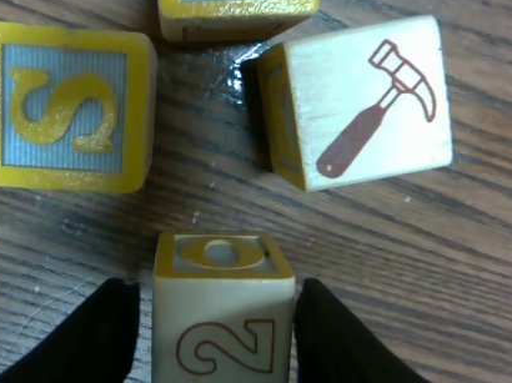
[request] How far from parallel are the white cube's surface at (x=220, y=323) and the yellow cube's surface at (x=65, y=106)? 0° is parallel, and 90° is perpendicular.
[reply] 4 deg.
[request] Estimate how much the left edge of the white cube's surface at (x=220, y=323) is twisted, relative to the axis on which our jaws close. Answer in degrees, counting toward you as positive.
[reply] 4
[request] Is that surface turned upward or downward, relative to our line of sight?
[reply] Downward.
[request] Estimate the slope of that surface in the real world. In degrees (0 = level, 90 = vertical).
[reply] 4 deg.
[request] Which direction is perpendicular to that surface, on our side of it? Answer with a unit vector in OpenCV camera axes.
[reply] [0.20, 0.15, -0.97]
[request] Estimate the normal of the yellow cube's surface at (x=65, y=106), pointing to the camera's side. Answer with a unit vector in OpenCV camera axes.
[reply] [0.20, 0.22, -0.95]
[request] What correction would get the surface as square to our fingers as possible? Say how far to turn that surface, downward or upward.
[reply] Turn it downward by 18 deg.
